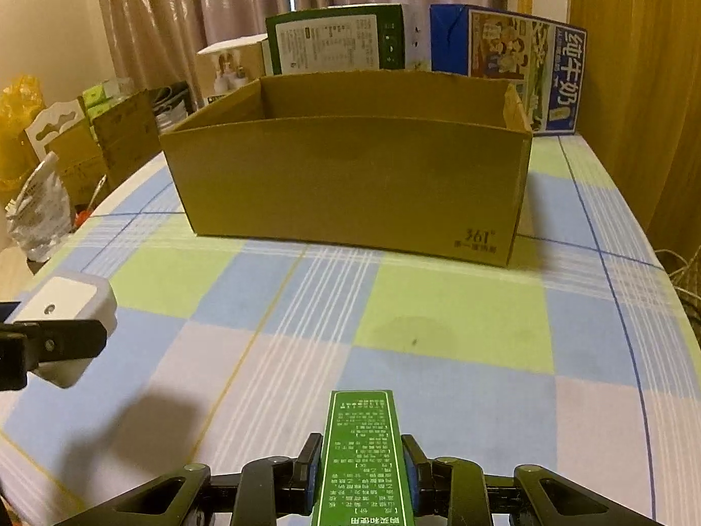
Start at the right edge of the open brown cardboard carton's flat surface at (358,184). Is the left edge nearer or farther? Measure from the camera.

farther

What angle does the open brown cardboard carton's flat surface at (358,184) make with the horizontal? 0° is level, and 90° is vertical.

88 degrees

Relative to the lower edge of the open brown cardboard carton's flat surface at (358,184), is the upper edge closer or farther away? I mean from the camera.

closer

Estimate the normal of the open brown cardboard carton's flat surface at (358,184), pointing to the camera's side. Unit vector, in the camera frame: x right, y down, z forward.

(-0.28, 0.63, -0.73)

